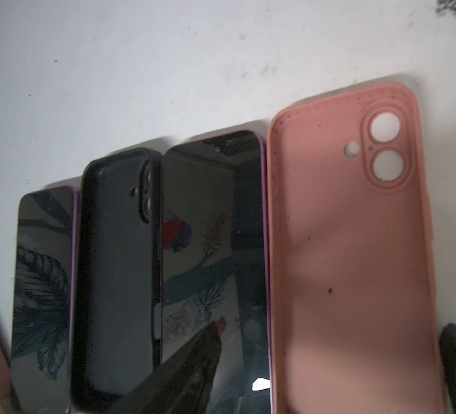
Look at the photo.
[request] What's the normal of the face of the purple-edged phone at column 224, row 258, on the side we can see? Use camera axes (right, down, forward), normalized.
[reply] [-0.63, -0.08, -0.77]
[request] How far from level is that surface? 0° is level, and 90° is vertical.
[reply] 1 degree
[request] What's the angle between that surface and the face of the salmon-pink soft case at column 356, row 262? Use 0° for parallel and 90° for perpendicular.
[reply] 1 degree
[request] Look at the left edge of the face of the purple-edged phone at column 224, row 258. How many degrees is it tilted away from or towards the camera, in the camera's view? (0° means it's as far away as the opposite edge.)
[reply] 40 degrees away
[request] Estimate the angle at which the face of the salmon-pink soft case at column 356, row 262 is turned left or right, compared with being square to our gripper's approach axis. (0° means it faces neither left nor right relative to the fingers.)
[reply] 19 degrees left
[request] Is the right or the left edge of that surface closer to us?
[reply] Right
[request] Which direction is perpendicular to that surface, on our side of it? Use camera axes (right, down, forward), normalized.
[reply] [-0.63, -0.08, -0.77]
